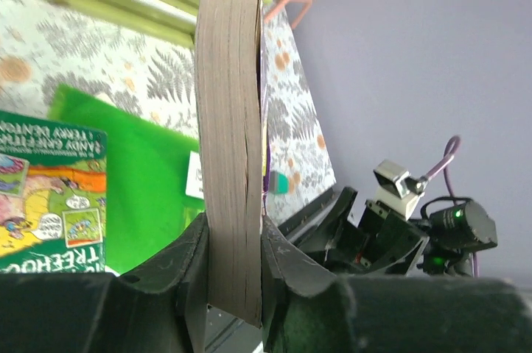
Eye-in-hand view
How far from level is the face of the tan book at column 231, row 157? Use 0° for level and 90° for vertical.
64 degrees
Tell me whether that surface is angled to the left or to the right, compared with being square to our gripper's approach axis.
Left
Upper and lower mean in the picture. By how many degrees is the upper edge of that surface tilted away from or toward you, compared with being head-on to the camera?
5 degrees toward
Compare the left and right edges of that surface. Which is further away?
Left
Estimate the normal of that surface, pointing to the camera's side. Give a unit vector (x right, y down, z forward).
[-0.17, 0.13, -0.98]
